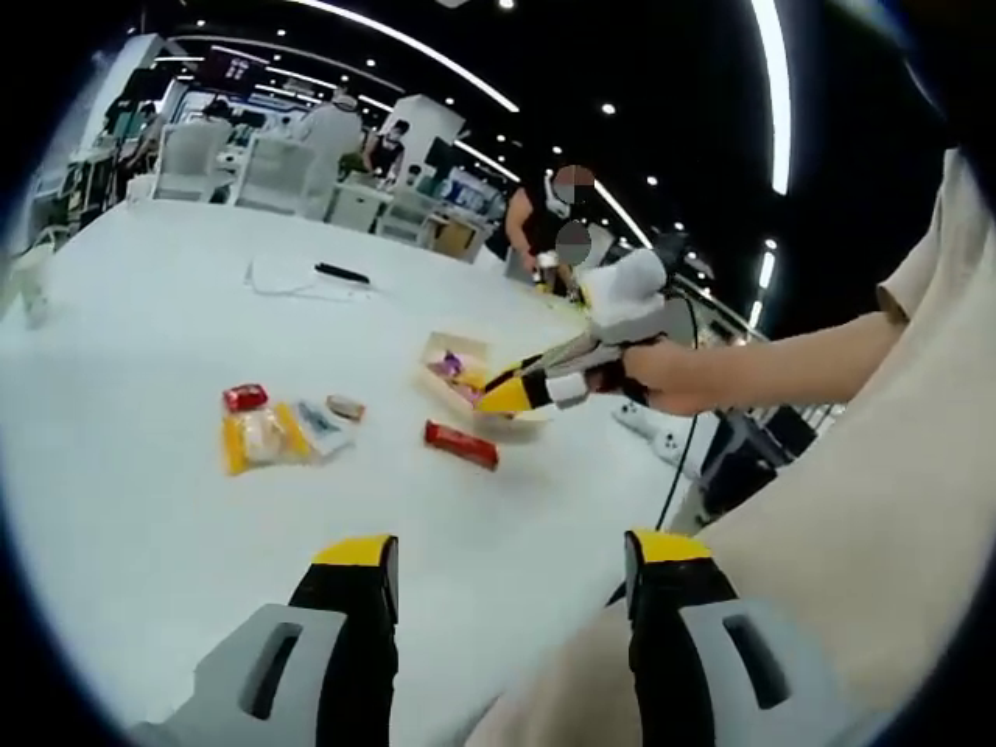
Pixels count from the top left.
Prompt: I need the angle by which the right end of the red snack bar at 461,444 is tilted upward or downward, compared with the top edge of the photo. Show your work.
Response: Ends: right 499,459; left 423,429
Result: 21 deg downward

